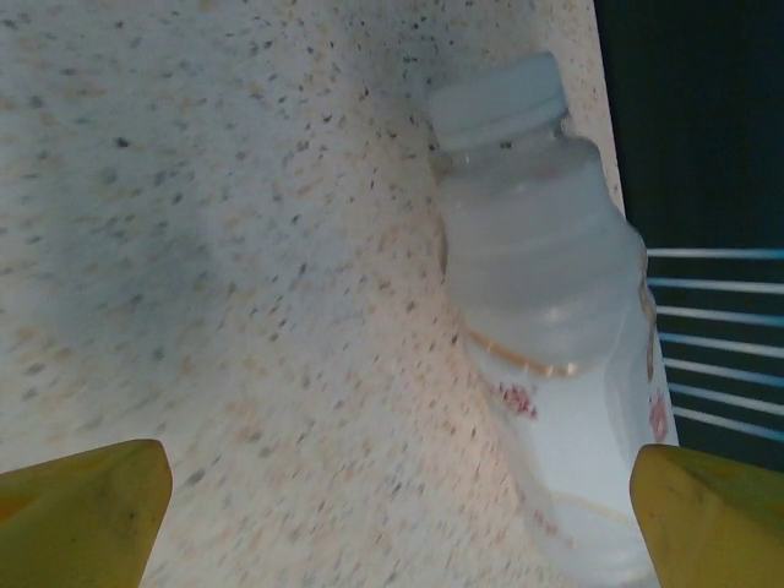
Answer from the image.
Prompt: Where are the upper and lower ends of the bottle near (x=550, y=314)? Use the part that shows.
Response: (x=493, y=69) and (x=612, y=587)

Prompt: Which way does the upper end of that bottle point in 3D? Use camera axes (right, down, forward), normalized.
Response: (-0.30, -0.91, -0.28)

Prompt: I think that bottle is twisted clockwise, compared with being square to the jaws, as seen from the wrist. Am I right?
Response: no

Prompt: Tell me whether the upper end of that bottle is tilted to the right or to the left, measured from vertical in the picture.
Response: to the left

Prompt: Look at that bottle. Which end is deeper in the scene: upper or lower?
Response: the lower end

